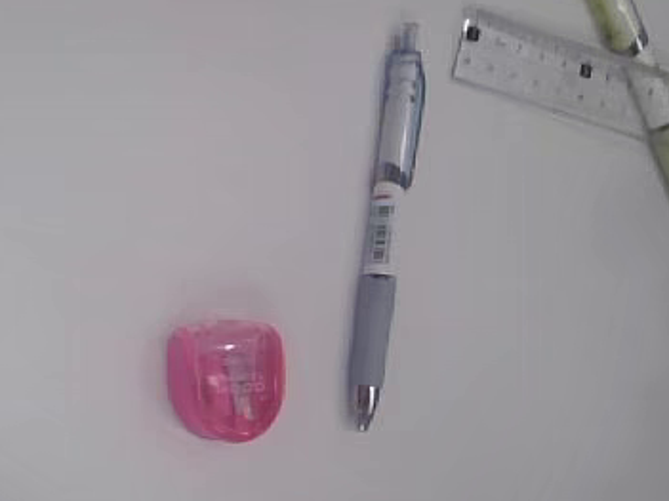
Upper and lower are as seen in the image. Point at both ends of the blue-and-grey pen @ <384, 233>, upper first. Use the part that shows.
<411, 23> and <359, 429>
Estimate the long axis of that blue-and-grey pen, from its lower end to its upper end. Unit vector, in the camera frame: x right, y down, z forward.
(0.11, -0.97, 0.22)
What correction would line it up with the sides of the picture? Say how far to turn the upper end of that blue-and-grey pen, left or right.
Turn it left by 7 degrees.
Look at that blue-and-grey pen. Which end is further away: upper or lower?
The upper end.
